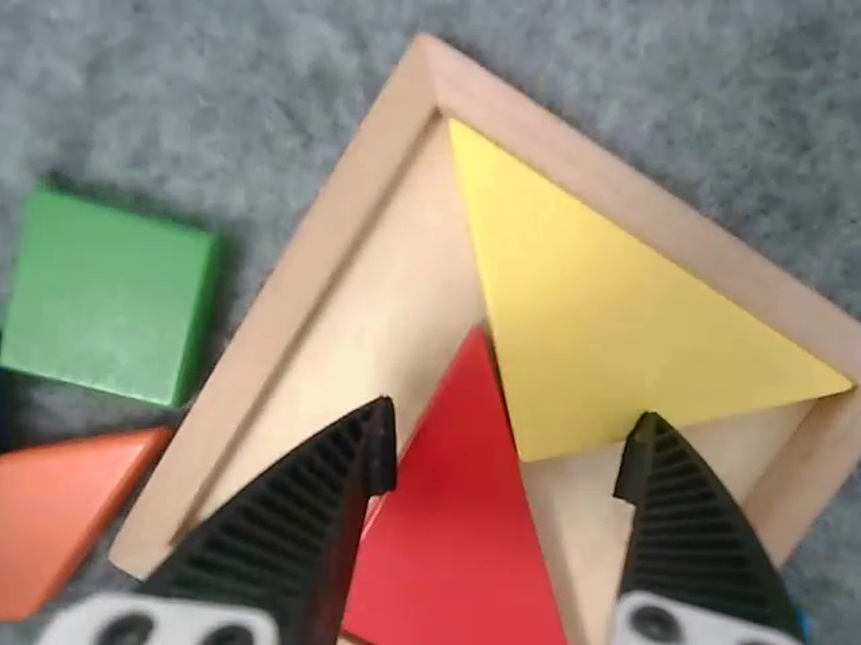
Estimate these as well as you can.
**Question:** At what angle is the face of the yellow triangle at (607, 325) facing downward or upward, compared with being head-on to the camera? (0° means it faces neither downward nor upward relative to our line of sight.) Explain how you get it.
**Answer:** Normal (right, down, forward): x=0.00, y=0.13, z=-0.99
Result: downward by 8°

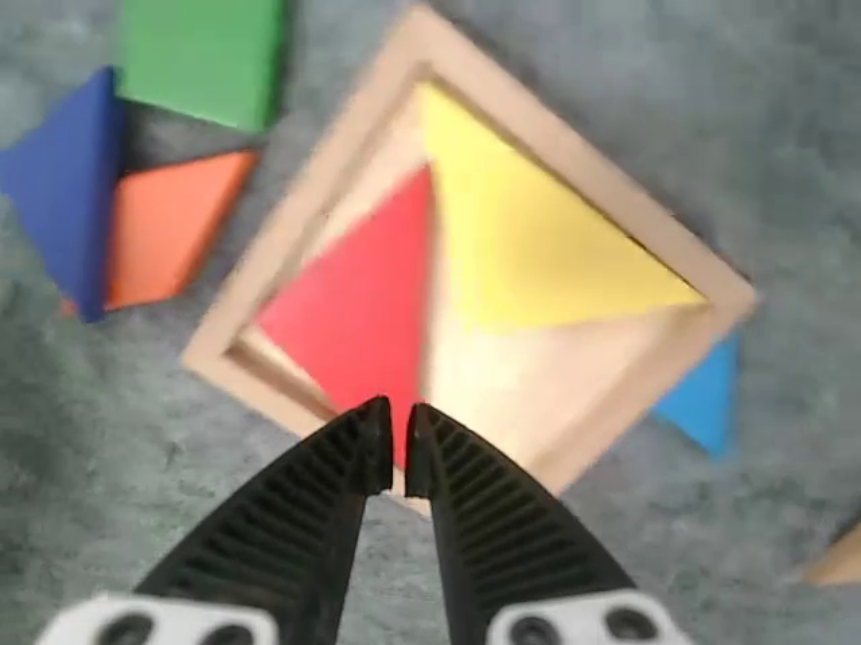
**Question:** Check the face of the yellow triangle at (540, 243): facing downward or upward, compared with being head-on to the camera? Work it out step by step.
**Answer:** Normal (right, down, forward): x=-0.06, y=0.35, z=-0.93
Result: downward

